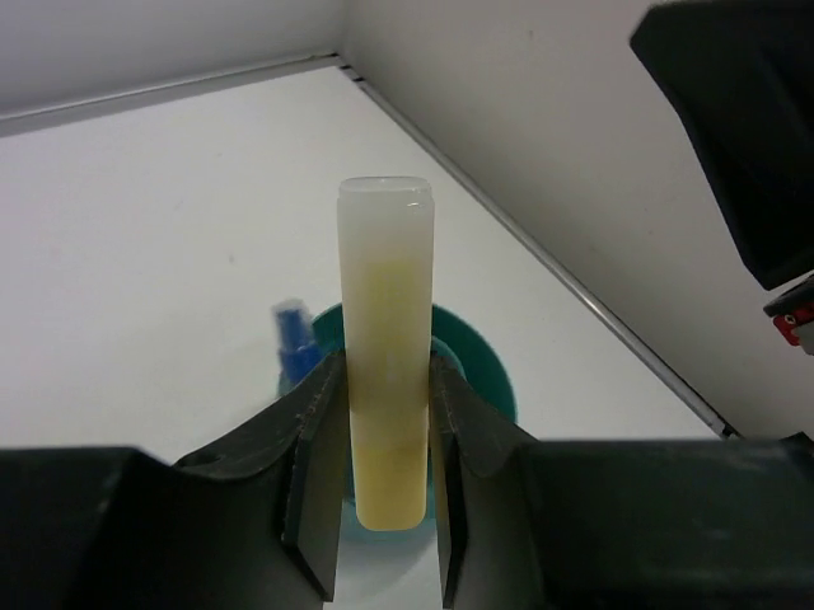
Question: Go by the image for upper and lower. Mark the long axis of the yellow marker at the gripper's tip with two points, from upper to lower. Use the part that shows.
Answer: (380, 177) and (393, 530)

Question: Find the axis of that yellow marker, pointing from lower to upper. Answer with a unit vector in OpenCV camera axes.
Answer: (-0.02, -0.93, -0.38)

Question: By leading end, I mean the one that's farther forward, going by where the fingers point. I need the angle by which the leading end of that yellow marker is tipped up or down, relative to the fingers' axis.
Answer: 62 deg up

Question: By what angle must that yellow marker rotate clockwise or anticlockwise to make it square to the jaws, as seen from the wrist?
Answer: 0 deg

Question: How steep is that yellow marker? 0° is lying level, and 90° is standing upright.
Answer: 54 deg

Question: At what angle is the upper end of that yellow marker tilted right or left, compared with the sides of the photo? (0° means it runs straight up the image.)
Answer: 2 deg left

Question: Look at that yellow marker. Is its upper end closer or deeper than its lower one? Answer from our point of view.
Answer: closer

